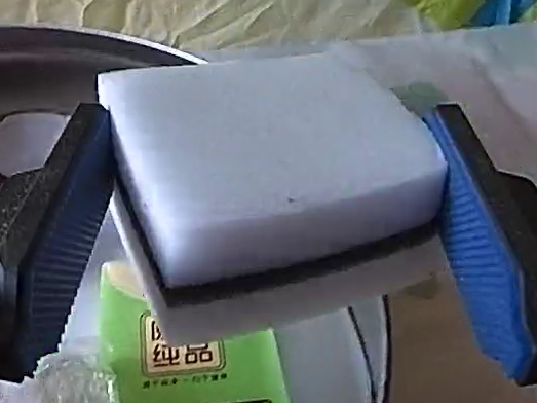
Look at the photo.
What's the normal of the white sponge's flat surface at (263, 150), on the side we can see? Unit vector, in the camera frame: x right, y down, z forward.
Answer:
x=0.06, y=-0.72, z=-0.69
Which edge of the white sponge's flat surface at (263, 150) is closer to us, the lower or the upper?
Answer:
lower
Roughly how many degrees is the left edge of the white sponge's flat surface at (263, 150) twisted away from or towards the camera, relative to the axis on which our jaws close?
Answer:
3 degrees towards
